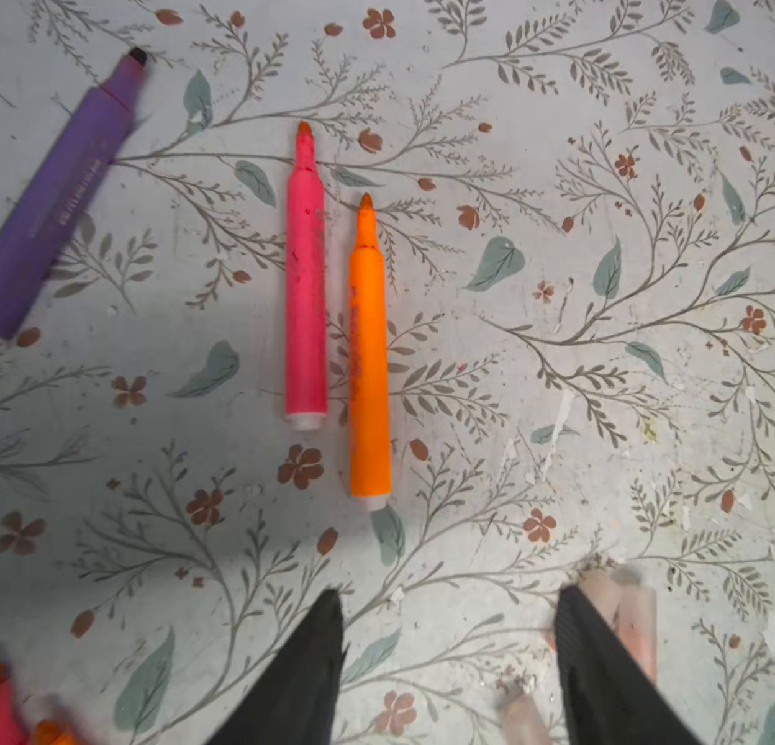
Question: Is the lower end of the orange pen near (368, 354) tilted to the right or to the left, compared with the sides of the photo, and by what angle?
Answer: 1° right

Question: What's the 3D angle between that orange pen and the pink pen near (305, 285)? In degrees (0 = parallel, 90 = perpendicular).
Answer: 0°

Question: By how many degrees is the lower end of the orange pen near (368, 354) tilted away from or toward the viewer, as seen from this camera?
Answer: 12° toward

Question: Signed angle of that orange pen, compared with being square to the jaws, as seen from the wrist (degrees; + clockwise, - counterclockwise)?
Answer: -3

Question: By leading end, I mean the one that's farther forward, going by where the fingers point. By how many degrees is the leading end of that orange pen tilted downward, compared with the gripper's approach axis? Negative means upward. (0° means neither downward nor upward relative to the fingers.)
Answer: -55

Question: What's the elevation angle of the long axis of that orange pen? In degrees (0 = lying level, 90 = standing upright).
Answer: 0°

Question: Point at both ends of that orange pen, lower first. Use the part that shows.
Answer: (371, 510) and (364, 193)

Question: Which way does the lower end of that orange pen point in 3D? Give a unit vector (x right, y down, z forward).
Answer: [0.03, 0.99, -0.15]

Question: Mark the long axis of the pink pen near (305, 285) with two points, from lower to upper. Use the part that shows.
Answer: (305, 431) and (305, 122)

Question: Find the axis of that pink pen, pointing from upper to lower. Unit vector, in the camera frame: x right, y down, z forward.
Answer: [0.03, 0.99, -0.16]

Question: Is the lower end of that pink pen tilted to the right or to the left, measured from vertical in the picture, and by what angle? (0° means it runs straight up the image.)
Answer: 0°

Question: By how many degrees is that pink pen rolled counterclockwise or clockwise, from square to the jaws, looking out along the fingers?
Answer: 3° CCW

